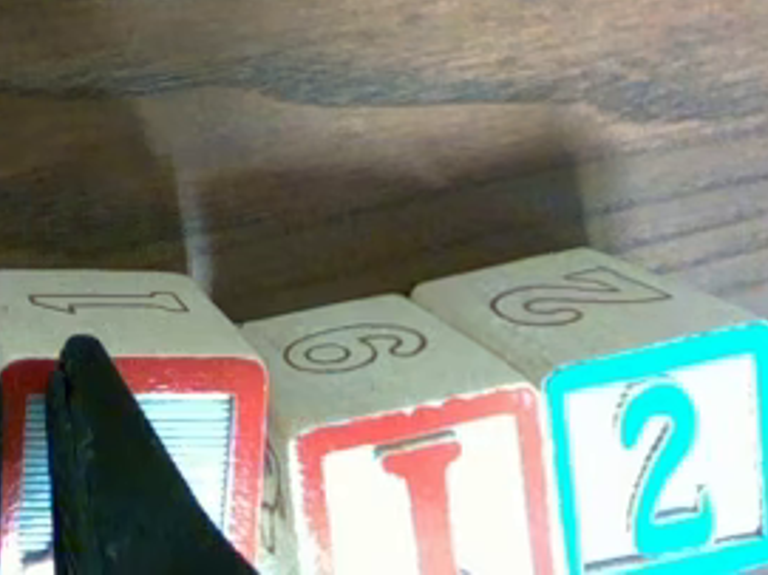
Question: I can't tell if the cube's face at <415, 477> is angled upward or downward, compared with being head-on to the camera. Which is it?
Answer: Down.

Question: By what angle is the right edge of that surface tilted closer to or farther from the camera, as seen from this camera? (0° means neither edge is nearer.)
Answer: 30° farther.

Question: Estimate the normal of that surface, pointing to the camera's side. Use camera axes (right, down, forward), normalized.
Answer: [0.45, 0.27, -0.85]

